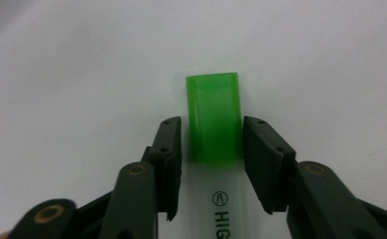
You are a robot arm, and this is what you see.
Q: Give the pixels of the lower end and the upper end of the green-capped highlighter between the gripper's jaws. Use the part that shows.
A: x=220, y=238 and x=212, y=74
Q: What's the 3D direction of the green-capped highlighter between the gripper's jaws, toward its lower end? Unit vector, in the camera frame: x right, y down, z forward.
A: x=0.06, y=0.99, z=0.14
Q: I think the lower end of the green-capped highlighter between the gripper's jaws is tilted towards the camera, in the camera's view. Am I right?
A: no
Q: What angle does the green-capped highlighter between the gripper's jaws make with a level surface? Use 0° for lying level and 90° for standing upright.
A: 4 deg
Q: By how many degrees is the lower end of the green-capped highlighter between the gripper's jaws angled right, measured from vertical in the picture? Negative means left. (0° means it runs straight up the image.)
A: 3
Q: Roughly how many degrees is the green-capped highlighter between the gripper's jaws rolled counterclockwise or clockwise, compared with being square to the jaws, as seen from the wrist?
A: counterclockwise by 4 deg
